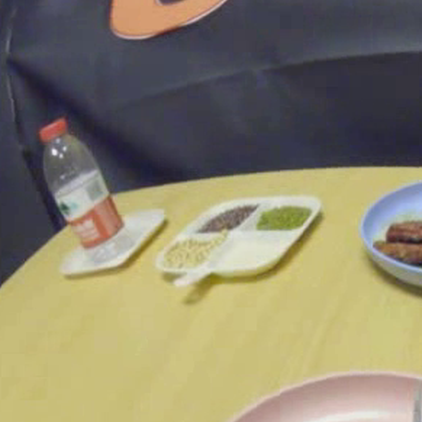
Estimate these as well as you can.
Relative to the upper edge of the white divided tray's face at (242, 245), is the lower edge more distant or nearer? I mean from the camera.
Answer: nearer
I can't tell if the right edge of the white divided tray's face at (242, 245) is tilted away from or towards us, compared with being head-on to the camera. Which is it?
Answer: towards
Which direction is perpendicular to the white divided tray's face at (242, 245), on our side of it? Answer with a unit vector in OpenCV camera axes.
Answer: (-0.25, -0.88, -0.40)
